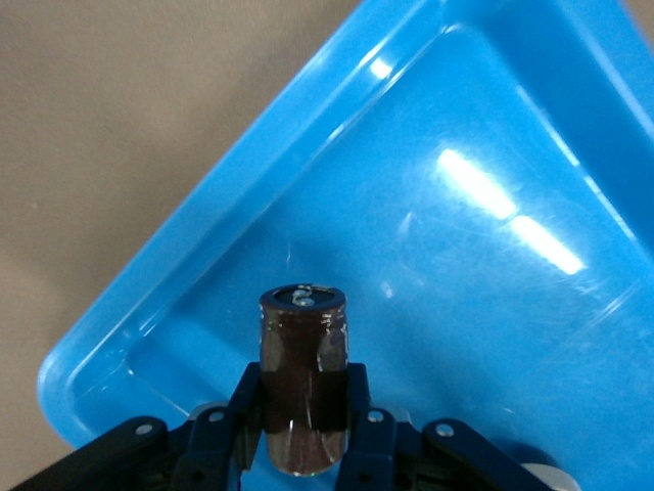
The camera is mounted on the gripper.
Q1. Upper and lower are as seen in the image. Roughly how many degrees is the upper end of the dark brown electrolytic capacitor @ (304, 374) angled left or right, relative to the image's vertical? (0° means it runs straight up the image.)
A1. 1° left

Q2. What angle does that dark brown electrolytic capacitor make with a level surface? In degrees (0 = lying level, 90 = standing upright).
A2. 10°

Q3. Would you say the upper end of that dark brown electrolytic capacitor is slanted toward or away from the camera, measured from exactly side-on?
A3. Toward

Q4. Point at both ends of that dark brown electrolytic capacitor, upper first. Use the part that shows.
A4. (303, 284) and (305, 475)

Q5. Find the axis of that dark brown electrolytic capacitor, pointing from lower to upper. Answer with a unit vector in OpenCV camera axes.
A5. (0.00, -0.98, -0.18)

